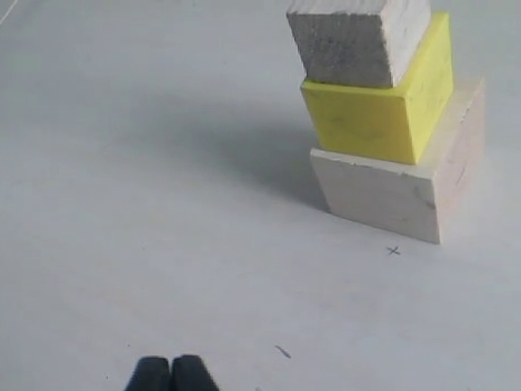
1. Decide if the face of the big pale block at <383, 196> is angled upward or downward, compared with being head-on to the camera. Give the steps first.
Normal (right, down, forward): (-0.47, 0.80, -0.38)
Result: down
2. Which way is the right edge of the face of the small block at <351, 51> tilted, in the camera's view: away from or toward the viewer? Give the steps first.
Normal (right, down, forward): (-0.40, 0.81, -0.43)
Result: toward
